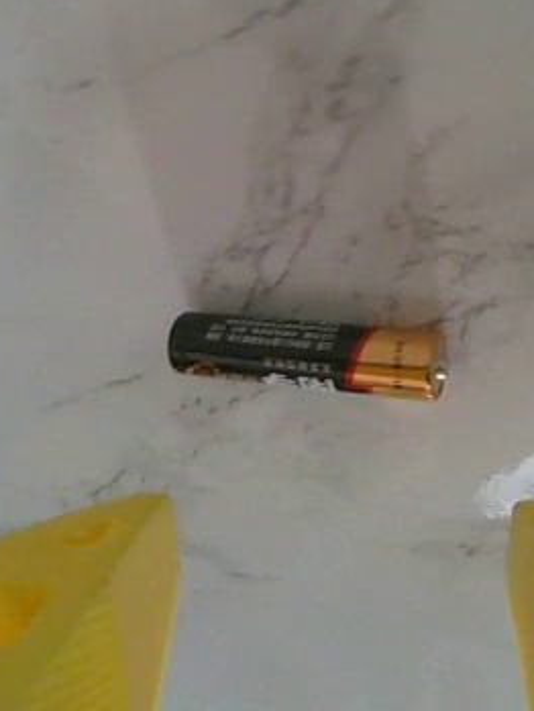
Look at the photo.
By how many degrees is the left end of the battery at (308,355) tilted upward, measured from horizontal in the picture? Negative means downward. 8
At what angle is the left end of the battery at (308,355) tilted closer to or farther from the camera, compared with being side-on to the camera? 24° farther from the camera
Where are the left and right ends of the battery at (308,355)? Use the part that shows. (169,337) and (446,373)
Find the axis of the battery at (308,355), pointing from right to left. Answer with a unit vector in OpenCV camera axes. (-0.89, -0.13, 0.43)
